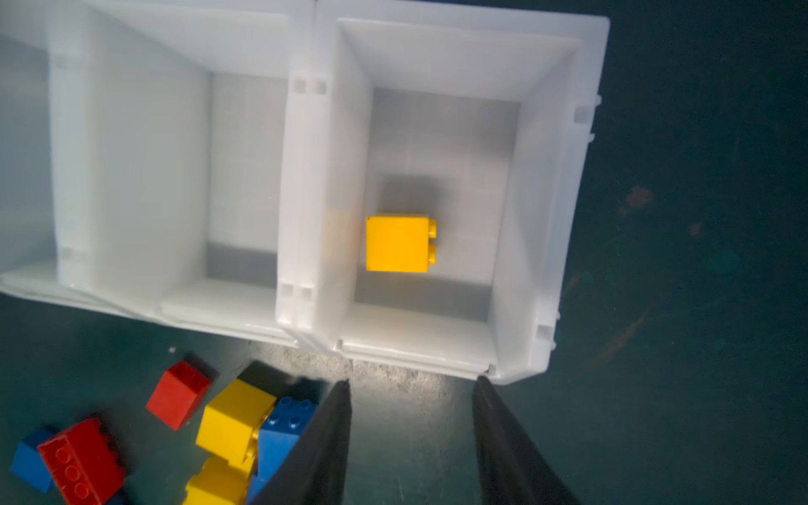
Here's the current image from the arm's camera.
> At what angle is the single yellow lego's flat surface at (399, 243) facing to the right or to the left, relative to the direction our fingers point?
Left by 4 degrees
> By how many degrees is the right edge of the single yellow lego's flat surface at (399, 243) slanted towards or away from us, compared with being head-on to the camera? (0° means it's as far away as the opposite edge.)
Towards by 4 degrees
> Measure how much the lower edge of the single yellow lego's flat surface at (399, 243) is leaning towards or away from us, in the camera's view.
Away by 10 degrees
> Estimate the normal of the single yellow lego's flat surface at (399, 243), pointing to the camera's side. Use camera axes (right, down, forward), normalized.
x=-0.06, y=0.20, z=-0.98
